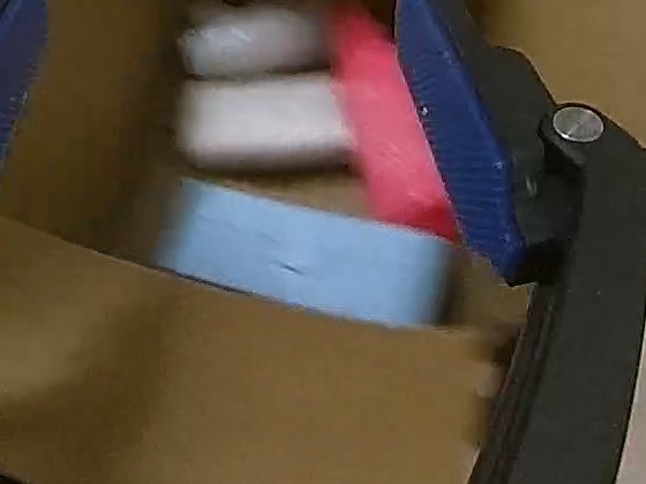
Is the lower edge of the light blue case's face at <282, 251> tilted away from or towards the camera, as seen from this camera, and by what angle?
towards by 12°

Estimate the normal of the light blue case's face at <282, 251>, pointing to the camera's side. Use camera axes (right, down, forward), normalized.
(-0.08, -0.22, -0.97)

